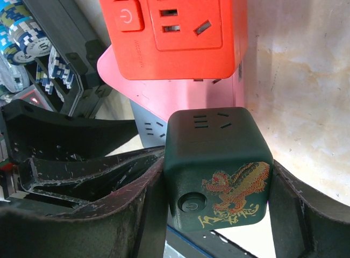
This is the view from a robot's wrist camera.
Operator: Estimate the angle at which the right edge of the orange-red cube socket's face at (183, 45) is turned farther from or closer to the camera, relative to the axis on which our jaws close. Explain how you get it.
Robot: Normal (right, down, forward): [-0.22, 0.58, -0.79]
Line between the fingertips: [0.98, 0.00, -0.21]
Result: 3° closer to the camera
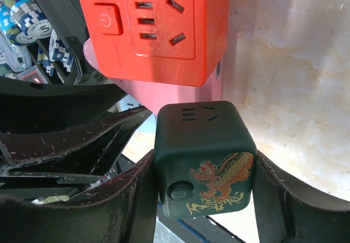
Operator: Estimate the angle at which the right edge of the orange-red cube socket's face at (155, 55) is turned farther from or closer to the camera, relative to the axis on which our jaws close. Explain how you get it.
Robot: Normal (right, down, forward): [-0.33, 0.59, -0.74]
Line between the fingertips: [0.99, 0.01, -0.17]
Result: 12° closer to the camera
